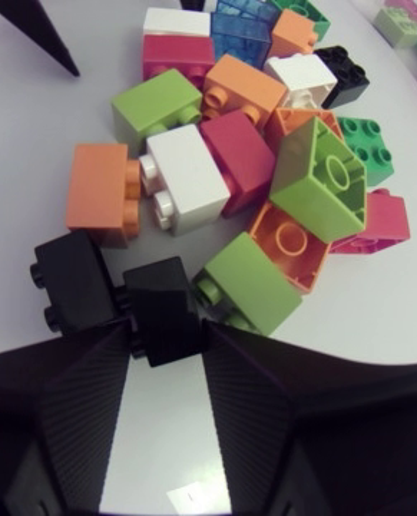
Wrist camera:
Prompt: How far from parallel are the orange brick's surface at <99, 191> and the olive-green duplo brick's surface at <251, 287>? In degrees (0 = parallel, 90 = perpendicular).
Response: 0°

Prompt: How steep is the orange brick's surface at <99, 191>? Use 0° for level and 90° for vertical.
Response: 1°

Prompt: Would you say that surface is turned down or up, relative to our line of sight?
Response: up

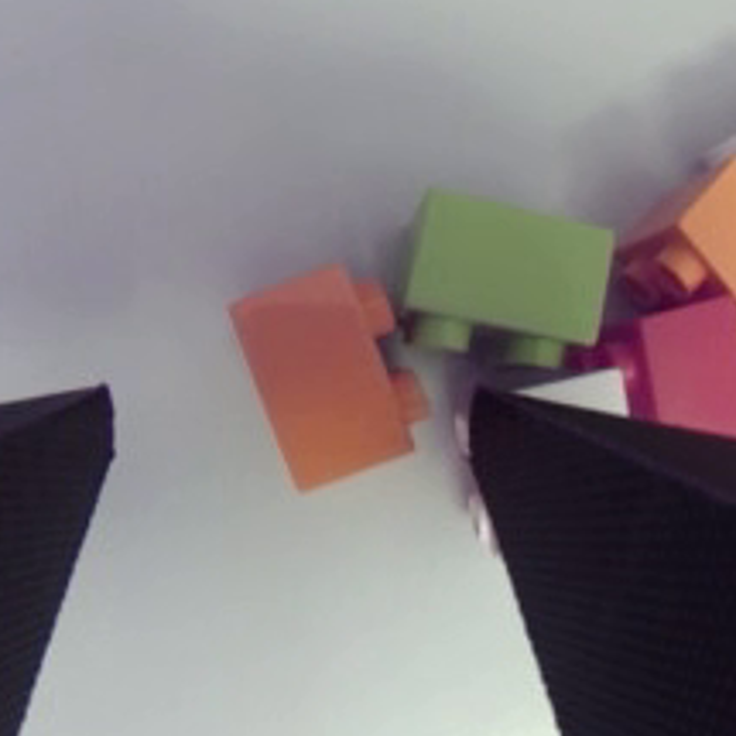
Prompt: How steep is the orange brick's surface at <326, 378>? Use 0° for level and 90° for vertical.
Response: 2°

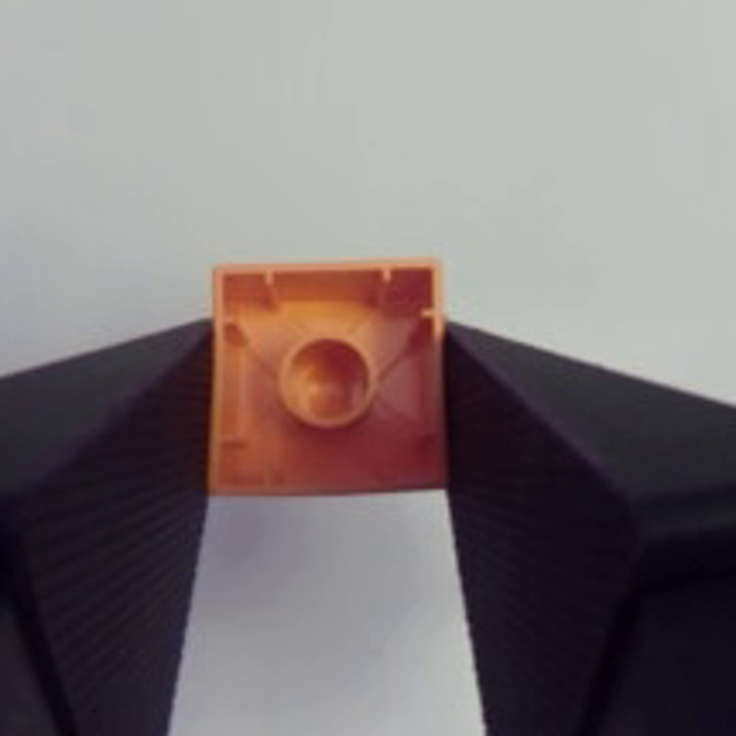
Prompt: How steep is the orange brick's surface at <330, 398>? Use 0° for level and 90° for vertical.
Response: 9°

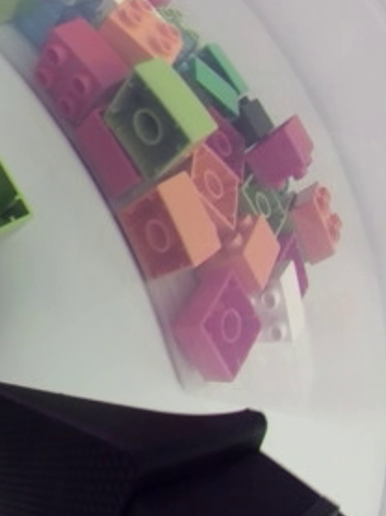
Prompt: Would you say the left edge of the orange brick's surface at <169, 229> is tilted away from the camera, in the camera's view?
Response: yes

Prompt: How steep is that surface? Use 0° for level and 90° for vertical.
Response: 85°

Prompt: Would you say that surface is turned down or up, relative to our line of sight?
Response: down

